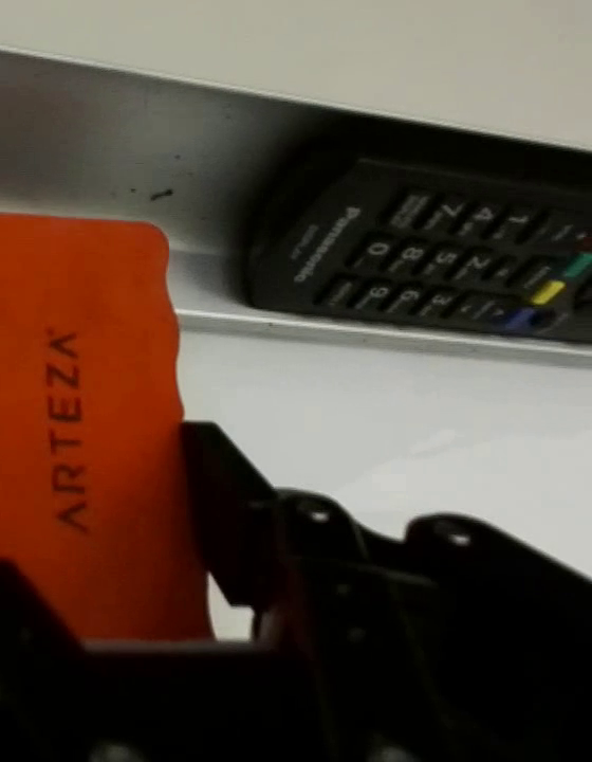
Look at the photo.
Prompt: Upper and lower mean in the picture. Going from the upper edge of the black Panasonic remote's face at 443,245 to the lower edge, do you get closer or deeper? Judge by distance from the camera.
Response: Deeper.

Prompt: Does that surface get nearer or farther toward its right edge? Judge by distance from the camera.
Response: Farther.

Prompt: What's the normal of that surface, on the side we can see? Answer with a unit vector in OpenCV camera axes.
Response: [0.29, 0.78, -0.55]

